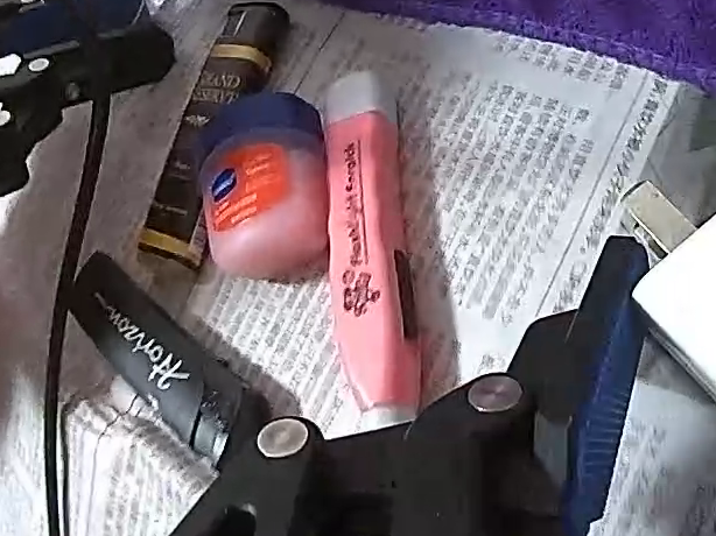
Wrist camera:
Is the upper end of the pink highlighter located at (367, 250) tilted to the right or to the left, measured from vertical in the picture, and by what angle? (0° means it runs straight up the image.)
To the left by 6°.
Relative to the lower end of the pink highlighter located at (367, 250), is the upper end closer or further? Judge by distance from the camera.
Further.
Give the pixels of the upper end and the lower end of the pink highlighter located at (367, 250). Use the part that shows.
(356, 72) and (394, 426)
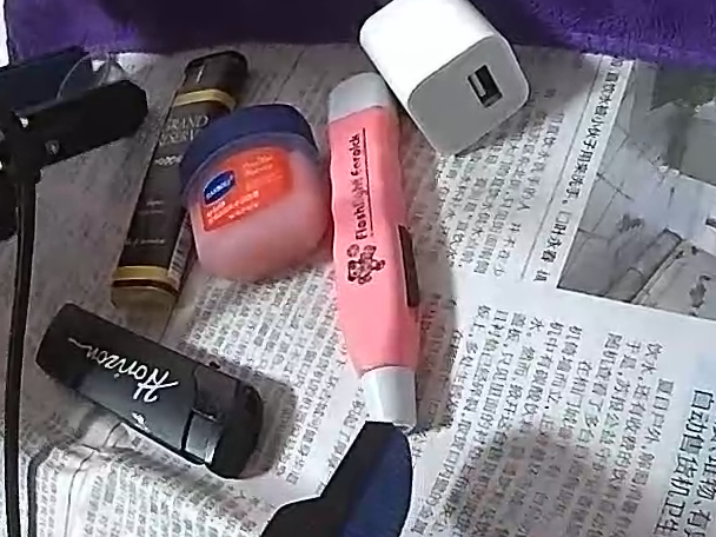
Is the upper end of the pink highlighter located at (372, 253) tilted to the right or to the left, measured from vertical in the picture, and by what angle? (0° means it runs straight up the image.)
To the left by 5°.
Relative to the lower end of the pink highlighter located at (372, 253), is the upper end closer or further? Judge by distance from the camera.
Further.
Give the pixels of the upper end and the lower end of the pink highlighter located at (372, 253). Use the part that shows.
(360, 73) and (394, 431)
